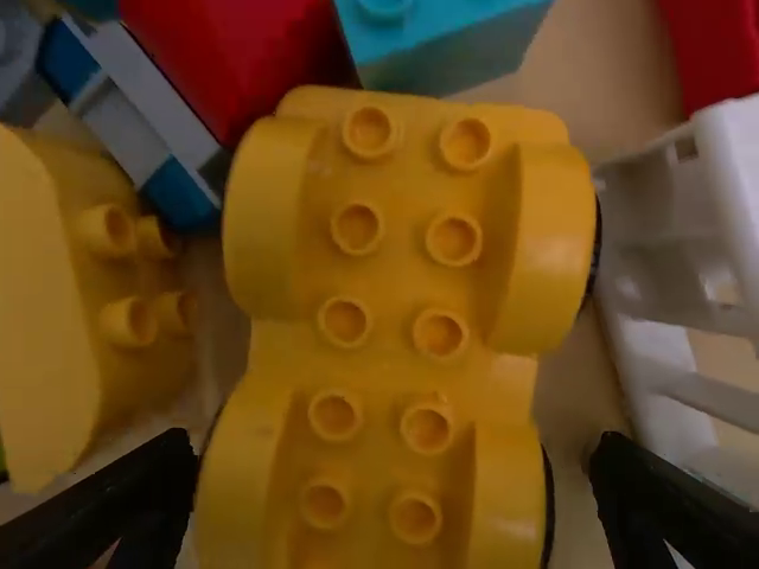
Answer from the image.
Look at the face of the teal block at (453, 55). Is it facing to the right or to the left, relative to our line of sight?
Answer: To the right
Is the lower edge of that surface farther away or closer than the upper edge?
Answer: Farther away
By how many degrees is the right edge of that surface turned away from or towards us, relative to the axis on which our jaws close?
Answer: Away from us by 18 degrees
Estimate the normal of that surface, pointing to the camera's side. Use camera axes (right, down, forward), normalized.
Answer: [0.32, 0.95, 0.00]
